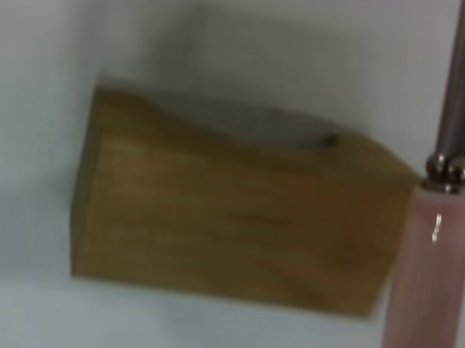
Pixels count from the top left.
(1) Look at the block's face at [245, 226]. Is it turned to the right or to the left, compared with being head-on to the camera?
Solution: right
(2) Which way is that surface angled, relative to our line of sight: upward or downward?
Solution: down
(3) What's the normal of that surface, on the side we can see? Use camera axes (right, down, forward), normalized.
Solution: [0.18, 0.36, -0.91]
